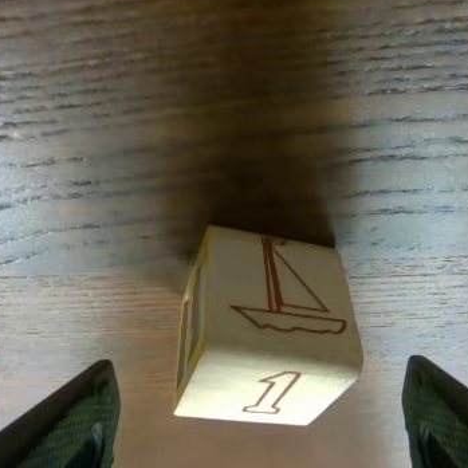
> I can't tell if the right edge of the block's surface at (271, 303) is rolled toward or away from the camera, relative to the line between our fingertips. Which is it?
Away
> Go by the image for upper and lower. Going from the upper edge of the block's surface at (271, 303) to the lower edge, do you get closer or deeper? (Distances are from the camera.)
Closer
